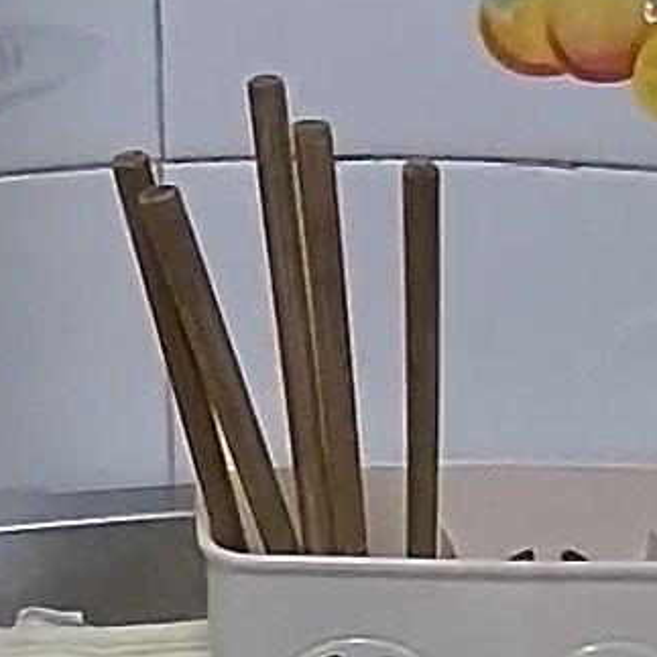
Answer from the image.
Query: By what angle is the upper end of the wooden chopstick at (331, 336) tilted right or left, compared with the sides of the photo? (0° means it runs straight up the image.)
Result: 5° left.
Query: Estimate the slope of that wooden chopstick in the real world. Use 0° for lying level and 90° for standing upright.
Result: 80°.
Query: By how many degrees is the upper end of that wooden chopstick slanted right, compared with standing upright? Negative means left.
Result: -5
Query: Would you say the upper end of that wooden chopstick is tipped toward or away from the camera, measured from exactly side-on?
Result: Toward the camera.
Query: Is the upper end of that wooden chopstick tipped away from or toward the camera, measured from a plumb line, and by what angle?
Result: 9° toward the camera.
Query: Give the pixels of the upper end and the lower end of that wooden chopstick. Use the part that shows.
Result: (311, 119) and (348, 555)
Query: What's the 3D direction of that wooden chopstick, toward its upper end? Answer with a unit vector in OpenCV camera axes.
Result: [-0.07, -0.93, -0.37]
